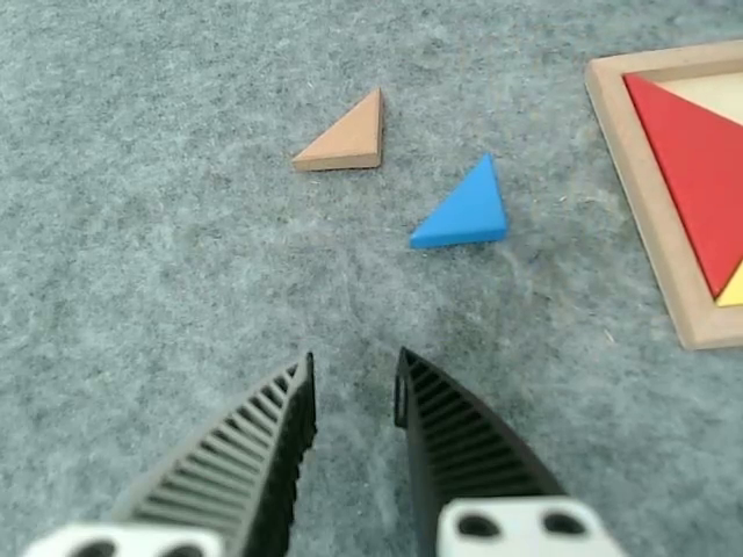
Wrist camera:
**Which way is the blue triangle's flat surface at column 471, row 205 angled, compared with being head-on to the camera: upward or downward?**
Up.

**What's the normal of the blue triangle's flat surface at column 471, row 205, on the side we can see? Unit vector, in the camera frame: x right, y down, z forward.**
(-0.10, -0.45, -0.89)

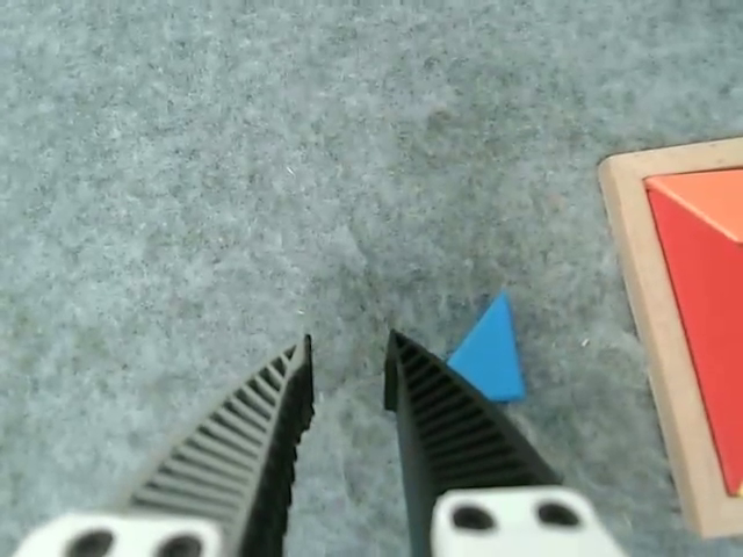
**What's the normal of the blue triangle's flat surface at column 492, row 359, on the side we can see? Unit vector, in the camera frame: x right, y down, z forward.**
(-0.06, -0.30, -0.95)

